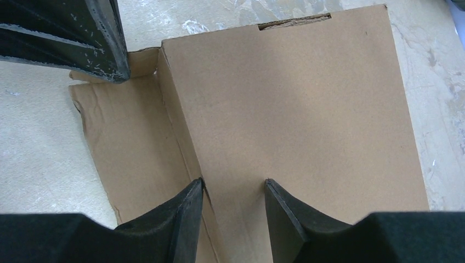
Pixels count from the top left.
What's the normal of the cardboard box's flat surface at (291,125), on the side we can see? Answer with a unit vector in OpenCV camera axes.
[0.30, -0.01, -0.95]
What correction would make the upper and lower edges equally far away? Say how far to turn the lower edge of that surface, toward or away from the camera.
Turn it away from the camera by 2°.
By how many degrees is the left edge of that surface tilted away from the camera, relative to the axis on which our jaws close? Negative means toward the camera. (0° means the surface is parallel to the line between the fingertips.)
-18
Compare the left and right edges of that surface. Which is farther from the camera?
The right edge.
